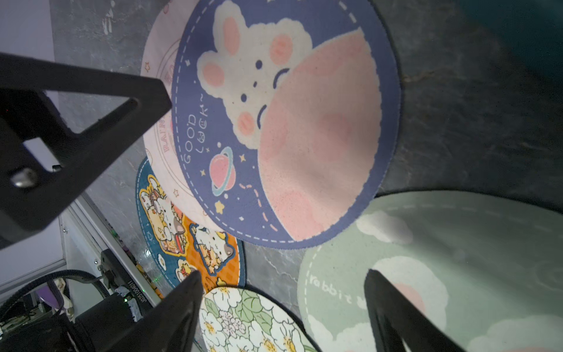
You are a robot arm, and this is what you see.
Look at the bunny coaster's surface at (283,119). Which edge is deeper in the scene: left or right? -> left
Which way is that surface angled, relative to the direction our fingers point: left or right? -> left
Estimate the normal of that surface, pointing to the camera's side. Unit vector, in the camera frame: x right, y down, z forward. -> (-0.46, 0.25, -0.85)
